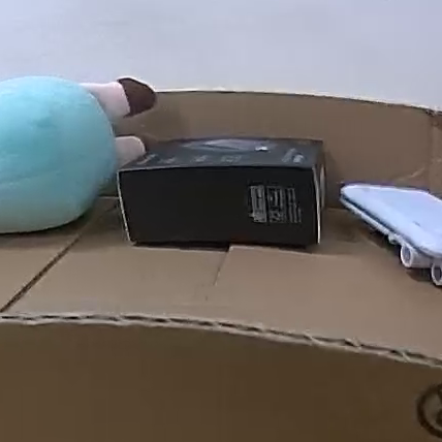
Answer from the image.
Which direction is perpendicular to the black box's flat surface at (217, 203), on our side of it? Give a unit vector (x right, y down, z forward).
x=-0.17, y=0.27, z=-0.95
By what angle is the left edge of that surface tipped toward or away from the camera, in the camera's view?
away by 10°
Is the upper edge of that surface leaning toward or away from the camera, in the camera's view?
toward
